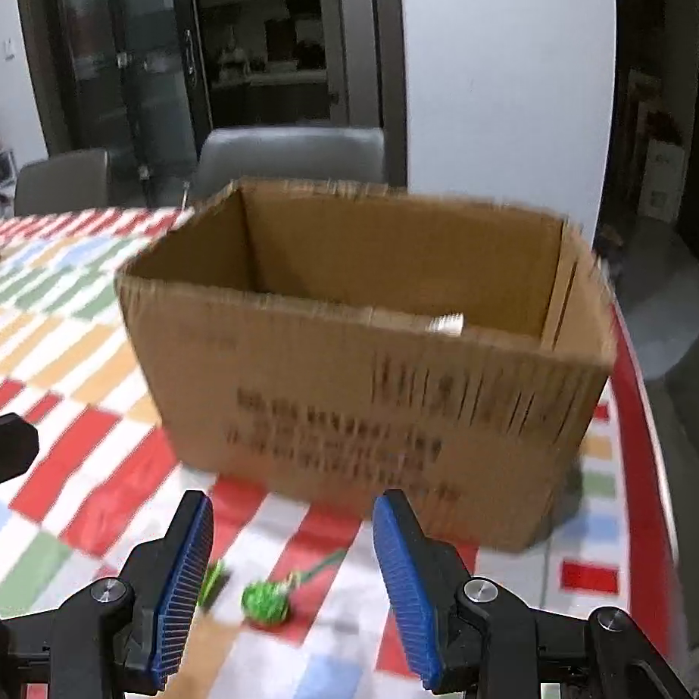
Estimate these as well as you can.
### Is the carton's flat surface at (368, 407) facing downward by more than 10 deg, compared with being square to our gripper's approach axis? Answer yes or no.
Yes.

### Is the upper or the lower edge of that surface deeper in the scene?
Lower.

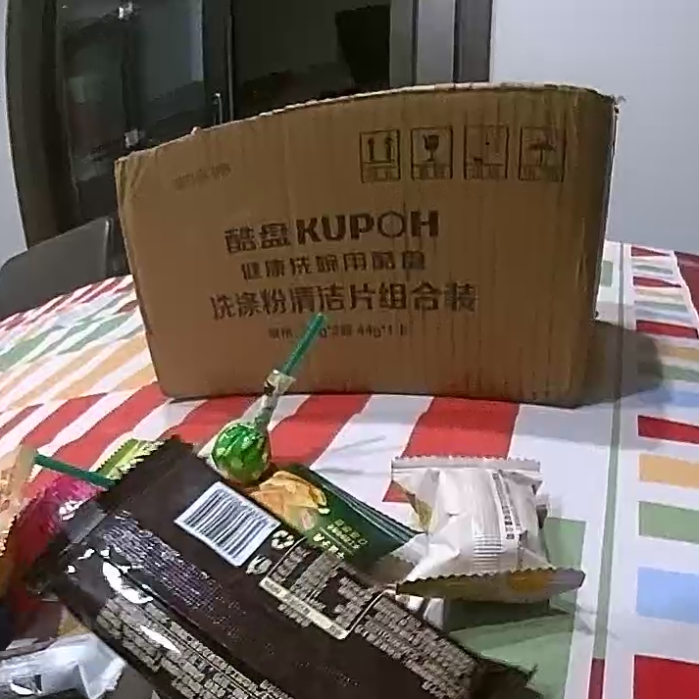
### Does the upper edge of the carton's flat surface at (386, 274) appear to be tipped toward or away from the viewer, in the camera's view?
Toward.

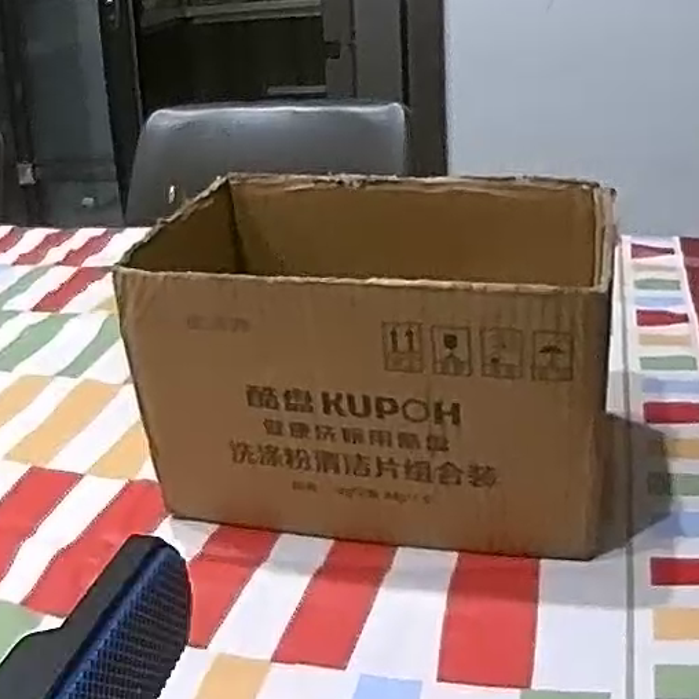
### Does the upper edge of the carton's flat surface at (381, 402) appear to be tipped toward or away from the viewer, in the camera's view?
Toward.

